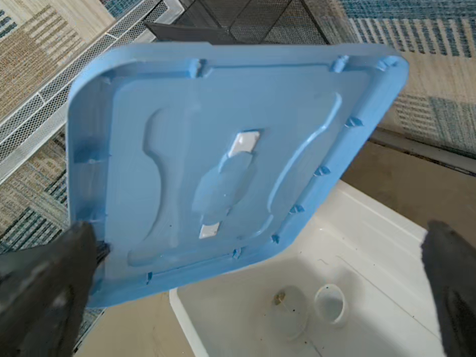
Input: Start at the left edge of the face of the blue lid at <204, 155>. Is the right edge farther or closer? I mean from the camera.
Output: farther
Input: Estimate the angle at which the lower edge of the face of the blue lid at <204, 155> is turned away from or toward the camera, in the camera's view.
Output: 58 degrees away from the camera
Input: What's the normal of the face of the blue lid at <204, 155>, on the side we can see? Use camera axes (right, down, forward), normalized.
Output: x=0.32, y=0.84, z=-0.44
